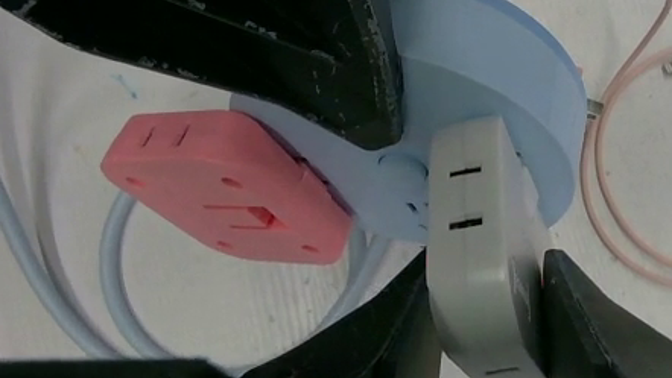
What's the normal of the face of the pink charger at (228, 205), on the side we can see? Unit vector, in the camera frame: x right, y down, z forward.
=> [-0.21, 0.85, -0.49]
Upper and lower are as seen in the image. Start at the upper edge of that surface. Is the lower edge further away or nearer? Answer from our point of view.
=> Further away
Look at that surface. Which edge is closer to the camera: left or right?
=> The right edge
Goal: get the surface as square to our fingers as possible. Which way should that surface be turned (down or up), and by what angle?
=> Turn it up by 8 degrees
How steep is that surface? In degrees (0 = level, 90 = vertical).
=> 62 degrees
